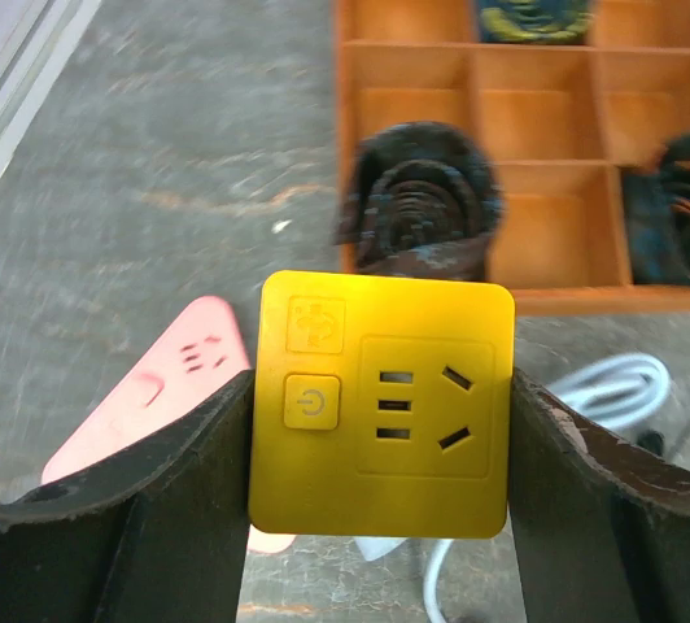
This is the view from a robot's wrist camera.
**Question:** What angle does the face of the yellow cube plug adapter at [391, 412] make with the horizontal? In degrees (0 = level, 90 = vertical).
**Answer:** 8 degrees

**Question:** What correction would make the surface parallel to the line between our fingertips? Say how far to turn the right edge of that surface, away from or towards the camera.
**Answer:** turn it 3 degrees towards the camera

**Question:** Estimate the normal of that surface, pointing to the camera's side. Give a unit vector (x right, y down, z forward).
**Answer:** (-0.03, -0.09, -1.00)

